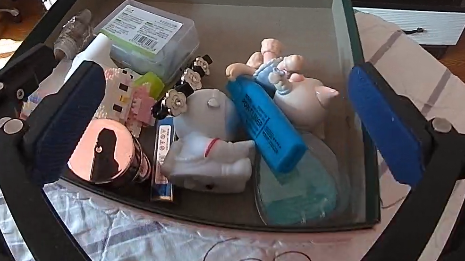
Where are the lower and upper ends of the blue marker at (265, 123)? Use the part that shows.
(296, 168) and (235, 77)

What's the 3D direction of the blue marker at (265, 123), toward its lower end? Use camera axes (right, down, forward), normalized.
x=0.28, y=0.61, z=-0.74

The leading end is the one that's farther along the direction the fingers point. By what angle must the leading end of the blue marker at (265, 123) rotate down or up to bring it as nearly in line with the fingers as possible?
Turn it 5° up.

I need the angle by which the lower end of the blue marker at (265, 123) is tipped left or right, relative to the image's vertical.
34° right.

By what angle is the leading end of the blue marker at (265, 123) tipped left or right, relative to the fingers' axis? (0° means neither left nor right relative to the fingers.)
15° left.

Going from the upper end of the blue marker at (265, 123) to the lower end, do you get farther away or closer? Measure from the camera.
Closer.

